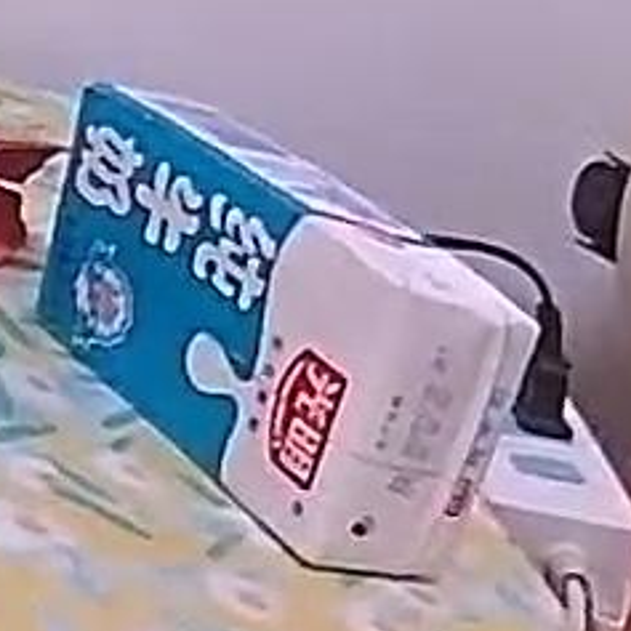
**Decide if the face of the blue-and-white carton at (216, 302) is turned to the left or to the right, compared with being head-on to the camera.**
left

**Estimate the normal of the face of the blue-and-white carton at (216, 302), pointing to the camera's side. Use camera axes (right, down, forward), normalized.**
[-0.71, -0.10, -0.69]

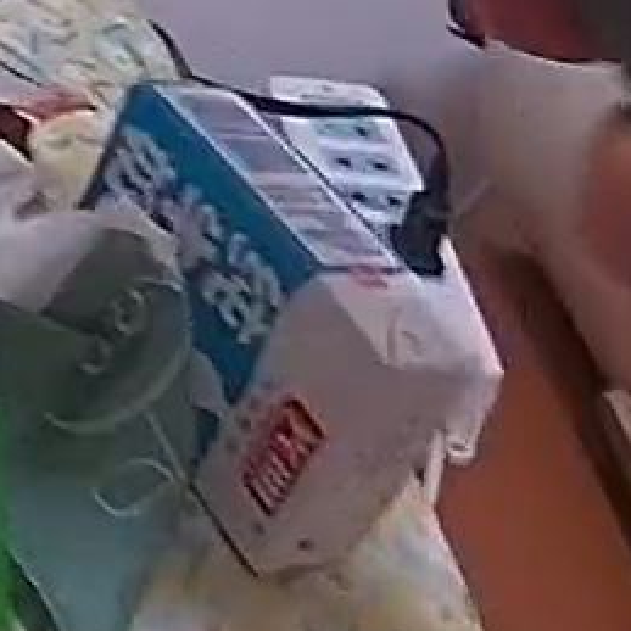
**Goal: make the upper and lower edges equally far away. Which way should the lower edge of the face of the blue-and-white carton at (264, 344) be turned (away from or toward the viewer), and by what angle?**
turn it 2 deg toward the viewer

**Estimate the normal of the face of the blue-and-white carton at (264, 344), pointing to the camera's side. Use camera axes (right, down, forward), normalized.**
[-0.61, 0.02, -0.79]

